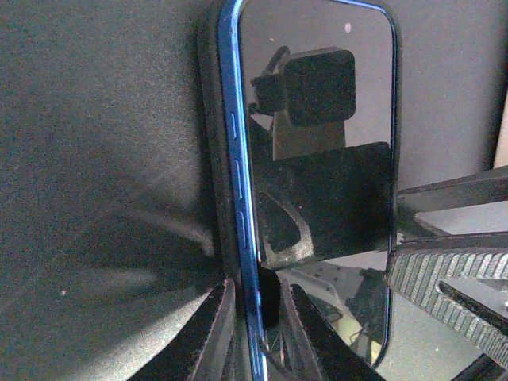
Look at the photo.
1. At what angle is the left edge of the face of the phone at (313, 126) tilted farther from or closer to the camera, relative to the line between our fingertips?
Closer to the camera by 31 degrees
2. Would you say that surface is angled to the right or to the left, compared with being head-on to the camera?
To the right
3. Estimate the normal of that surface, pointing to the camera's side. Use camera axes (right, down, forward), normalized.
x=0.51, y=0.14, z=-0.85
